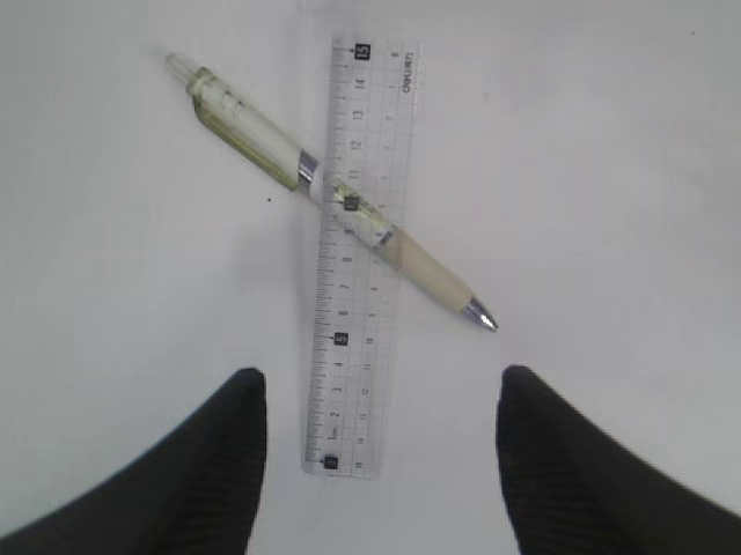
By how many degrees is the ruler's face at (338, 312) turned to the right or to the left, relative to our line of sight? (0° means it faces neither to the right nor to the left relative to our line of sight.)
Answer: 0 degrees
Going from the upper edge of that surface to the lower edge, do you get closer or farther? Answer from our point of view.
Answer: Farther
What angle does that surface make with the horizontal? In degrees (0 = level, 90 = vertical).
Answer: 1 degree
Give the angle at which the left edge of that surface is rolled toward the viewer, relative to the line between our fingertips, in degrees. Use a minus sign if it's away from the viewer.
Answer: 4
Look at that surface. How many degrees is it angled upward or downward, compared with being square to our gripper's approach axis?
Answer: 15 degrees upward
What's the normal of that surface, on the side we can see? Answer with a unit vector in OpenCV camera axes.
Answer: (0.06, 0.14, -0.99)
